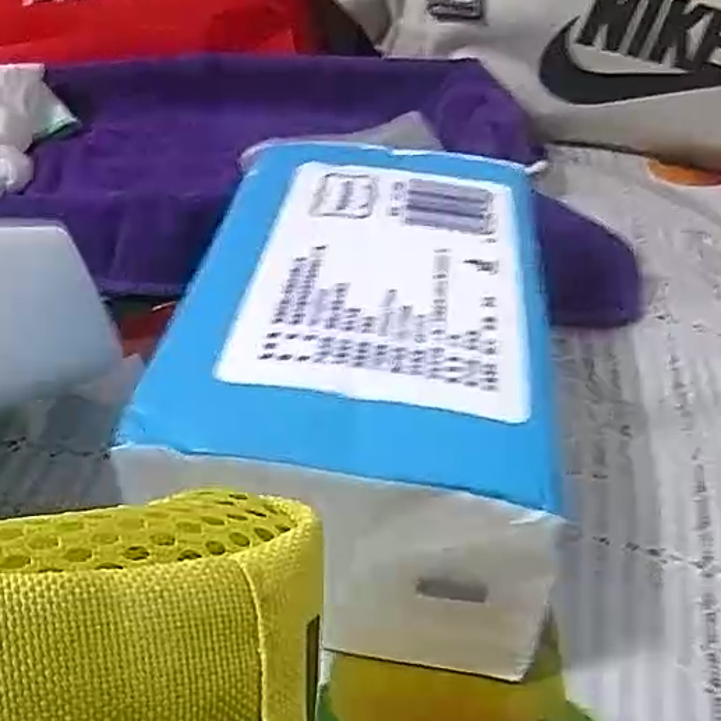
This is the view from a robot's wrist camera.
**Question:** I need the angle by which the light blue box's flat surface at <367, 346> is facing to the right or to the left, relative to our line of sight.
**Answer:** right by 4 degrees

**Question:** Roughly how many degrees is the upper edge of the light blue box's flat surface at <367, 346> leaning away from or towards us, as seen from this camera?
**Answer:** away by 55 degrees

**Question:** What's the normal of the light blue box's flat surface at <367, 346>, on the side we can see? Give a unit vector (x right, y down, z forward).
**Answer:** (0.03, -0.80, -0.59)

